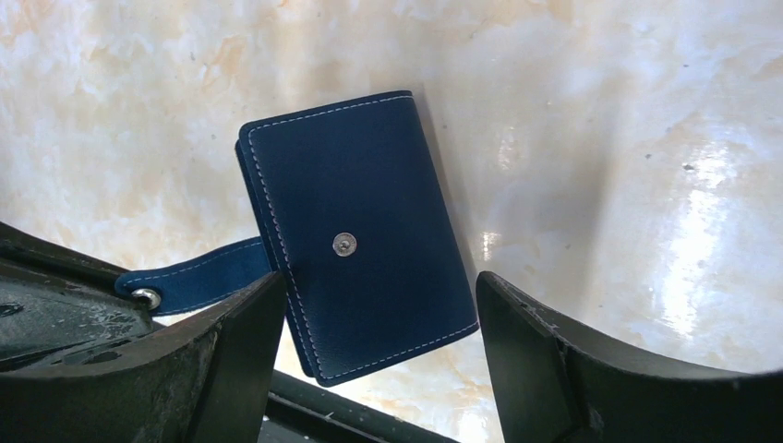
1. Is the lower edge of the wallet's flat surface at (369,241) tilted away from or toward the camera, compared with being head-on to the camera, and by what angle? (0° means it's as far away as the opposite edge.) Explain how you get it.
Normal (right, down, forward): (0.24, 0.00, -0.97)
Result: 3 degrees away
